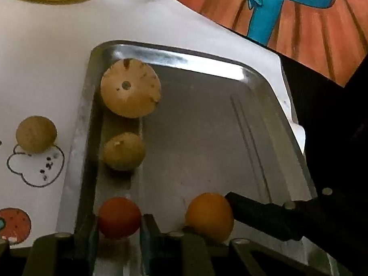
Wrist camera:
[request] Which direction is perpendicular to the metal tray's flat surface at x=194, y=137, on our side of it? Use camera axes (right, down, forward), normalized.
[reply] x=0.31, y=-0.66, z=-0.68
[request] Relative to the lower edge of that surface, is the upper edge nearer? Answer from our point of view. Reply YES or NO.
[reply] NO
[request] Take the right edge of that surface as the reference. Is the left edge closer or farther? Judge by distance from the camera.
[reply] closer
